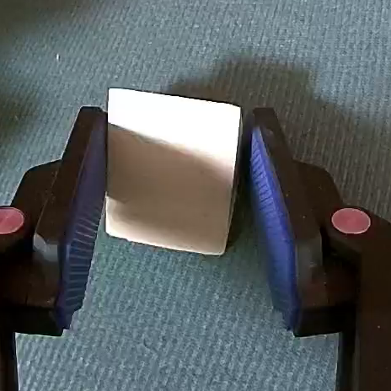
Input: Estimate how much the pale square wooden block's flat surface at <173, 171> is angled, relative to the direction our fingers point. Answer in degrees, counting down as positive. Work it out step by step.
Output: Normal (right, down, forward): [-0.21, 0.47, -0.86]
Fingers: [-0.04, -0.61, 0.79]
Result: -9
